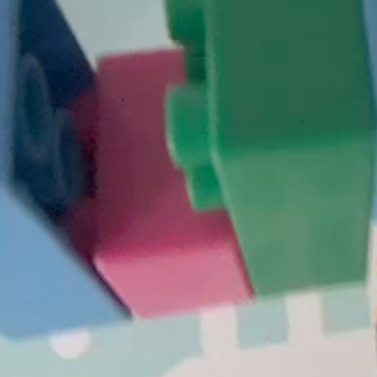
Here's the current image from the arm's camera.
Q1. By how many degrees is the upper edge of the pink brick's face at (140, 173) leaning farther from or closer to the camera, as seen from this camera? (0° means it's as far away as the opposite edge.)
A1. farther by 17 degrees

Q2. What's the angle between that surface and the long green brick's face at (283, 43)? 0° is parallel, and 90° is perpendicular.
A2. 2 degrees

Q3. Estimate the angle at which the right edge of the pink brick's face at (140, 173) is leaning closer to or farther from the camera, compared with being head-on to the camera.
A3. closer by 13 degrees

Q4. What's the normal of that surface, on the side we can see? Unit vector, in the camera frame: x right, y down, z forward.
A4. (-0.17, -0.27, -0.95)

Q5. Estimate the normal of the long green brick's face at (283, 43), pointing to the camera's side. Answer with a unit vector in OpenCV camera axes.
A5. (-0.17, -0.31, -0.94)

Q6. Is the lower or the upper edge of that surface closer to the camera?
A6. lower

